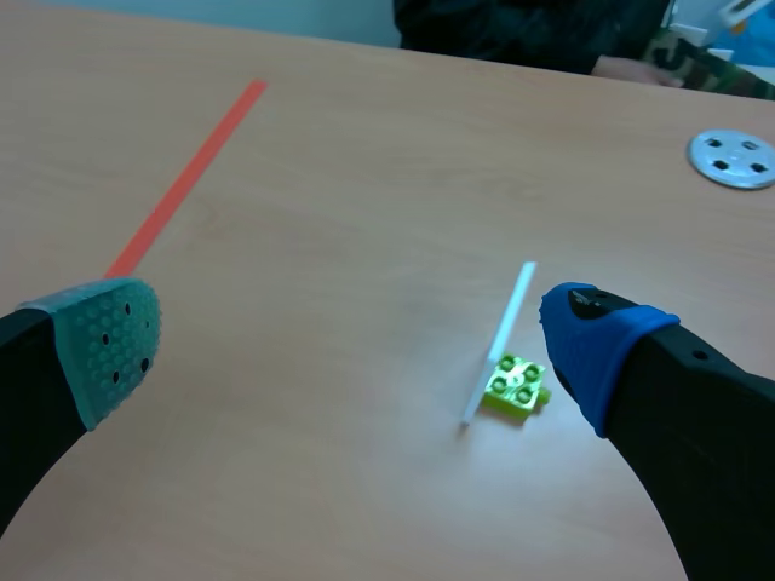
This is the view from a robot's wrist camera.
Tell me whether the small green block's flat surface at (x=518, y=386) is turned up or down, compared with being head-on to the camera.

Up

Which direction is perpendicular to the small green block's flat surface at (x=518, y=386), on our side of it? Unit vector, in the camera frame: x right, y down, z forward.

x=-0.05, y=-0.57, z=-0.82

